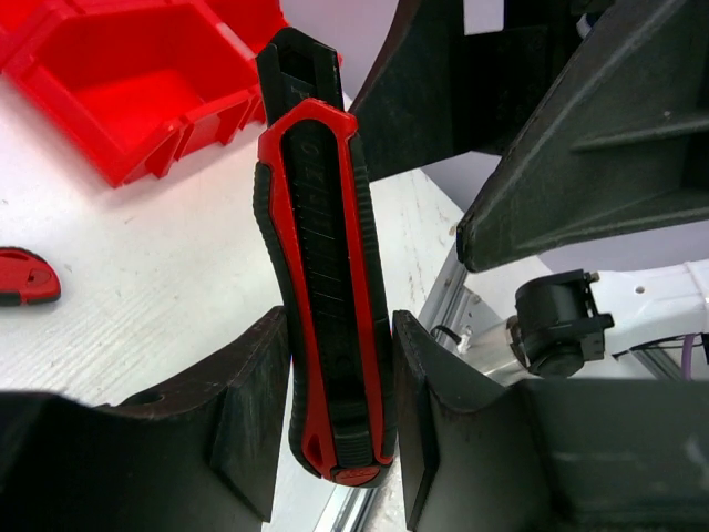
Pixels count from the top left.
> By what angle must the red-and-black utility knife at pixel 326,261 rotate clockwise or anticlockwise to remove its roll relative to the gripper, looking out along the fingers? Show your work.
Ends: upper 292,27; lower 360,488
Axis, lower to upper (right, down, forward): (-0.12, -0.95, -0.28)
Fingers: (0.00, -0.77, 0.64)
Result: turn it clockwise by 8 degrees
